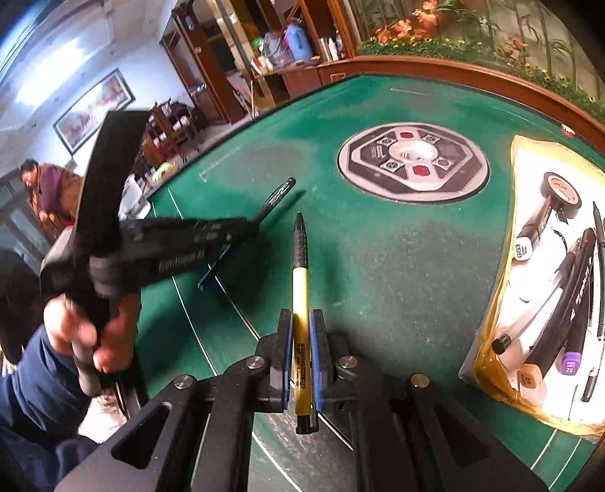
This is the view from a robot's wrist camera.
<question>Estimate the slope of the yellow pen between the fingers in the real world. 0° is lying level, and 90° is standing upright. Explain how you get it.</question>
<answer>Ends: upper (298, 211); lower (305, 434)
Axis, lower to upper (right, down, forward): [-0.03, -0.82, 0.57]
Up: [-0.29, -0.61, -0.74]
Result: 5°.</answer>
